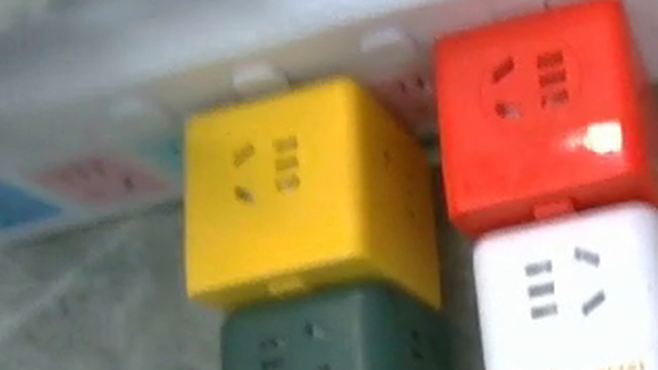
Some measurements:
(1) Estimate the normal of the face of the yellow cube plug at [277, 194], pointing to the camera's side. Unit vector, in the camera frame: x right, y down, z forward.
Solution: (-0.48, -0.37, -0.80)
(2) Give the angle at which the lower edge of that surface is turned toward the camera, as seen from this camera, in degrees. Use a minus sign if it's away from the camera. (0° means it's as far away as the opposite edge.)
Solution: 25
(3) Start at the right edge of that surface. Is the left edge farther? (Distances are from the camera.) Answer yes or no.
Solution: yes
